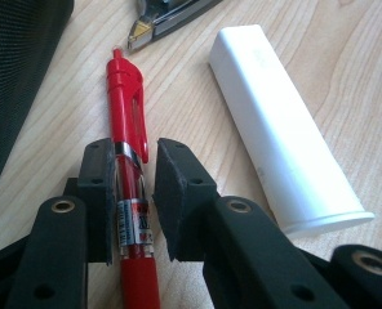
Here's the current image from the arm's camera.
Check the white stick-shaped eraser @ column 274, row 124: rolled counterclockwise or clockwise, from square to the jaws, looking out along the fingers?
counterclockwise
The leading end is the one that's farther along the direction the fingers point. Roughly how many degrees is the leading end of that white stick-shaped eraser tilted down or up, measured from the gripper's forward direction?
up by 47°
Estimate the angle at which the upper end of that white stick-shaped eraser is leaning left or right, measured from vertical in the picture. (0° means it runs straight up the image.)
left by 25°
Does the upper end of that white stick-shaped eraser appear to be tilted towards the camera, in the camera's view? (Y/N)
N
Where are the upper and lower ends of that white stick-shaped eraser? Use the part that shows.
column 227, row 26 and column 324, row 232
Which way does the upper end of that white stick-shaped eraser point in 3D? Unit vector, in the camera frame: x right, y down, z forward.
[-0.26, -0.89, 0.38]
